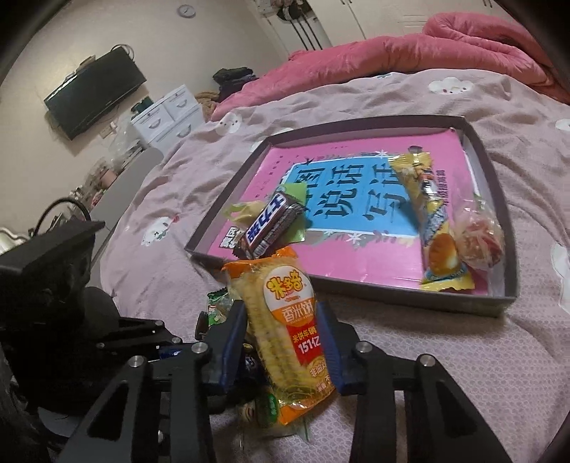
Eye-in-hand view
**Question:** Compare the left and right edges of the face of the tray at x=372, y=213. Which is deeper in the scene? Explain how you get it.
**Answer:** Normal (right, down, forward): (-0.45, -0.60, -0.66)
Result: the left edge

